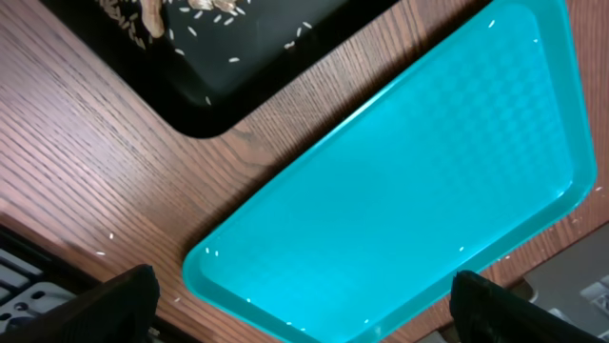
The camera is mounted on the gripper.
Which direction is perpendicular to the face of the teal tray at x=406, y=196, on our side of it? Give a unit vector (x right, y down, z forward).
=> x=0.22, y=0.48, z=-0.85
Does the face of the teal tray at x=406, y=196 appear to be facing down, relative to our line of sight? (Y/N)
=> Y
